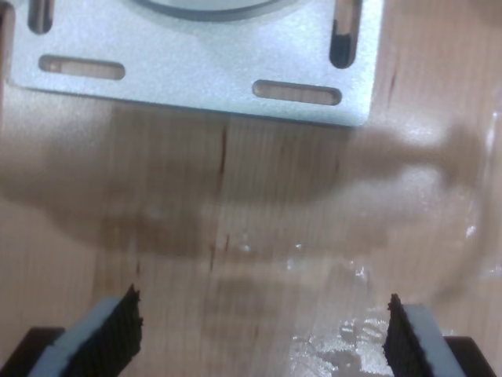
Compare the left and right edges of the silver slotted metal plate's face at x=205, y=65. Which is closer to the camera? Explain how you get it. Normal (right, down, forward): [-0.07, 0.10, -0.99]
Result: right
